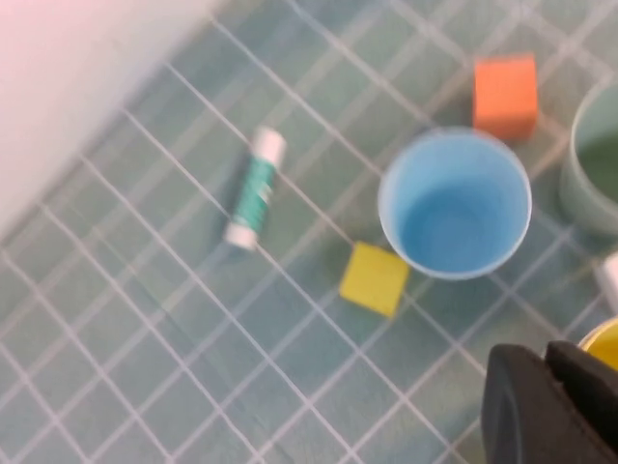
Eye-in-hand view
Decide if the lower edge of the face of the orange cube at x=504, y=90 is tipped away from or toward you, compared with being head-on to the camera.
Toward me

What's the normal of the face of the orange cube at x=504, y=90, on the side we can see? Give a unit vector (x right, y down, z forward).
(-0.17, -0.26, -0.95)

